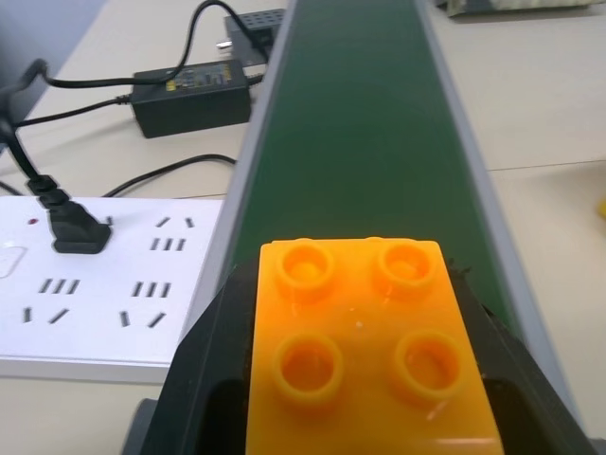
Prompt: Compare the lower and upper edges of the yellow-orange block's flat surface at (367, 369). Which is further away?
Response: Upper

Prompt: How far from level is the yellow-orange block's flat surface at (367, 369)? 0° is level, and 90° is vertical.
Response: 3°

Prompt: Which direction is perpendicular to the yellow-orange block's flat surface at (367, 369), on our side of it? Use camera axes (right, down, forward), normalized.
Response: [0.01, -0.63, -0.78]

